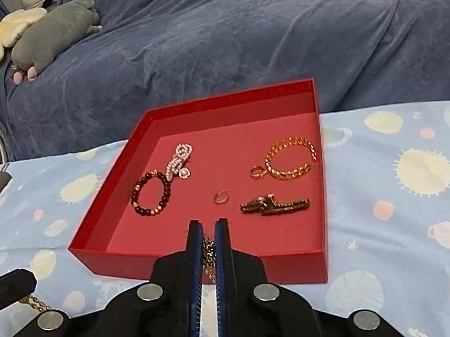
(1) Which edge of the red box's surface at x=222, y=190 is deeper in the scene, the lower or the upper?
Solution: Upper.
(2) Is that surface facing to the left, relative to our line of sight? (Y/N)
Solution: Y
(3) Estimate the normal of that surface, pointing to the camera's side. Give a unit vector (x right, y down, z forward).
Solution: x=-0.31, y=-0.70, z=-0.65
